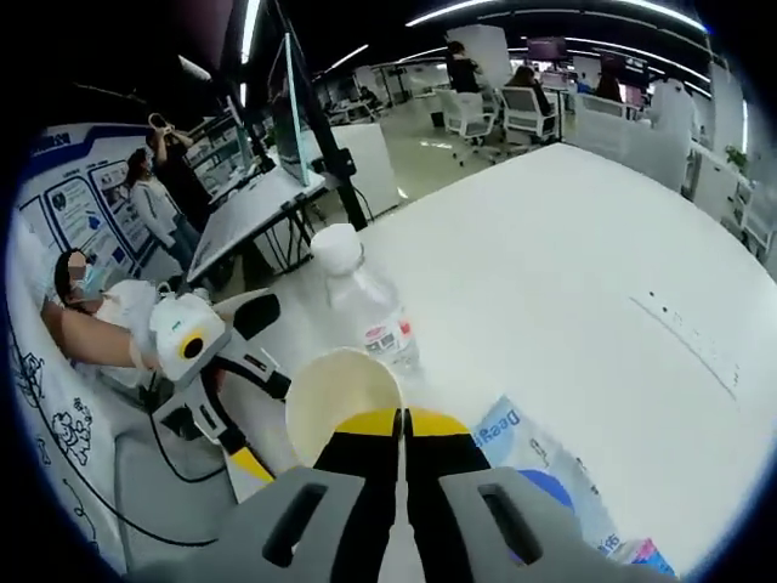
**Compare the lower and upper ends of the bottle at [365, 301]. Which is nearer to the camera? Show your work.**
Ends: upper [322, 229]; lower [410, 372]
Axis, lower to upper (right, down, forward): x=-0.40, y=-0.75, z=-0.53
Result: The upper end

